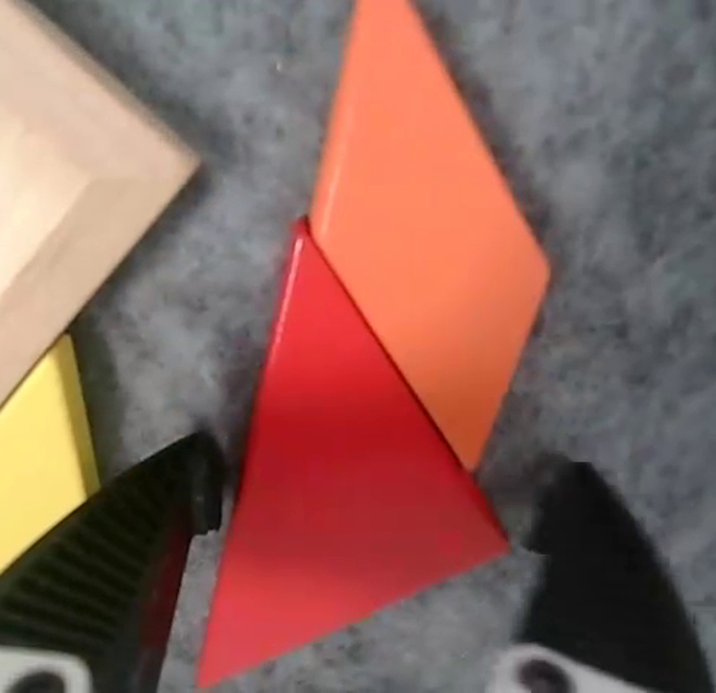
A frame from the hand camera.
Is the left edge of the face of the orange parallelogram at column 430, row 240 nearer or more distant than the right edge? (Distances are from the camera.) Nearer.
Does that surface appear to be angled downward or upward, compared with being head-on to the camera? Downward.
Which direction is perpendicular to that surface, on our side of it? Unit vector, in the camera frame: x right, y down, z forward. (0.16, 0.39, -0.91)
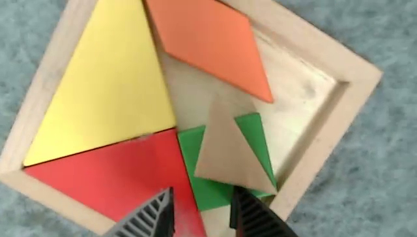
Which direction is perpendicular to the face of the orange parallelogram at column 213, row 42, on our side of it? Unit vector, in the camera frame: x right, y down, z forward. (0.00, 0.08, -1.00)
